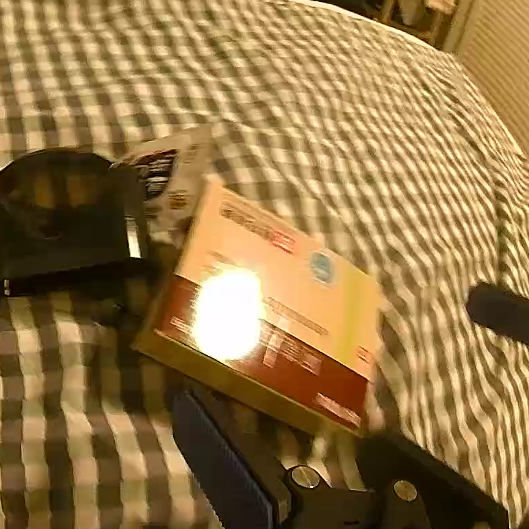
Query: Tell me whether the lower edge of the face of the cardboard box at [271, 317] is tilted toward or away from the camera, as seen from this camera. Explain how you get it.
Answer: Normal (right, down, forward): [0.51, -0.39, -0.77]
Result: Toward.
